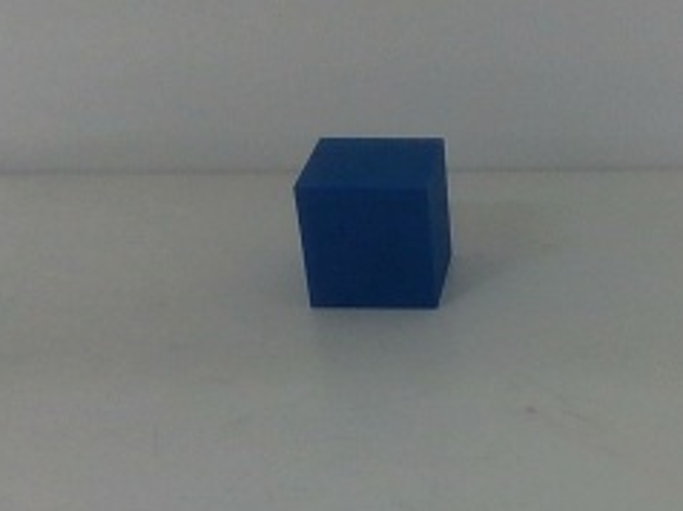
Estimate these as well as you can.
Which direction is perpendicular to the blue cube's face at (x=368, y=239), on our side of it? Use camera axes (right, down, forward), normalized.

[-0.16, 0.52, -0.84]

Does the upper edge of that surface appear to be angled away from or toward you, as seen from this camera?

Toward

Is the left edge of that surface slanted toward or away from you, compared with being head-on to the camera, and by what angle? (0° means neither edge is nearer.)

Away by 9 degrees

